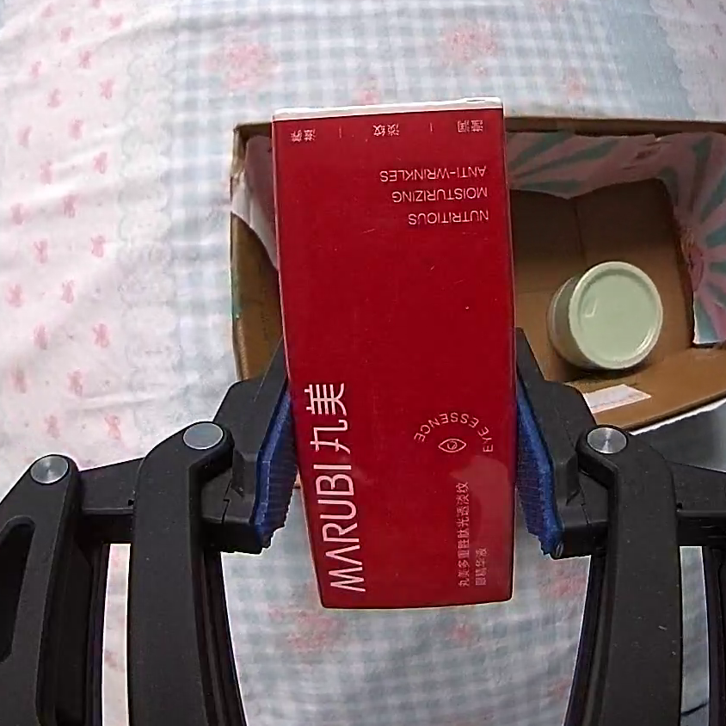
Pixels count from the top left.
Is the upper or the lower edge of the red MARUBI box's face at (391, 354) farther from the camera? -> Lower
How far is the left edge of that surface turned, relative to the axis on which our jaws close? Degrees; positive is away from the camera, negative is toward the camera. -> -1
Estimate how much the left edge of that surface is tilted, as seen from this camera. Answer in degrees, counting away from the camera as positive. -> 0
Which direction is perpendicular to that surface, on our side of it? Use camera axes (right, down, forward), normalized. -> (-0.06, 0.29, -0.96)
